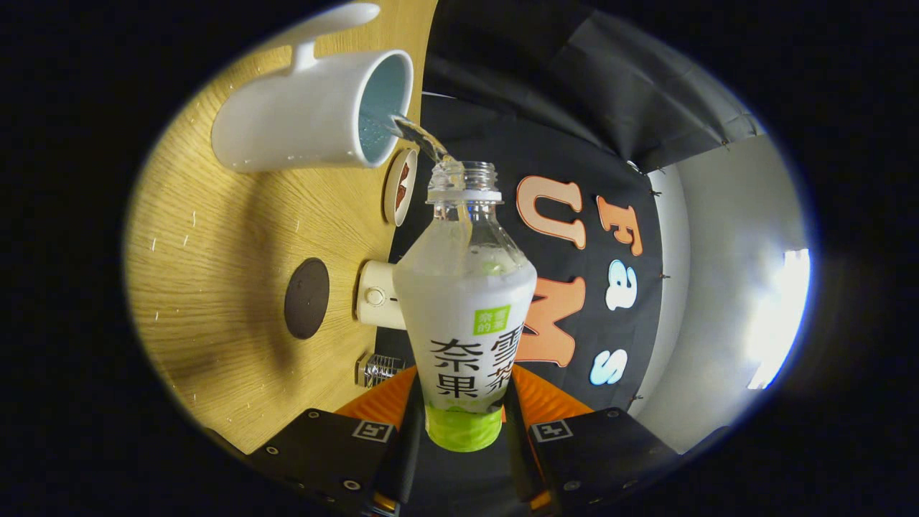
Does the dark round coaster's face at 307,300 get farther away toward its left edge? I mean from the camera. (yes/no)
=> No.
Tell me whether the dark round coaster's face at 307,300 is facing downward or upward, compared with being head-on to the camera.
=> Downward.
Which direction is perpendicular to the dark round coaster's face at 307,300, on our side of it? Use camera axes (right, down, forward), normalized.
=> x=0.98, y=0.18, z=0.07
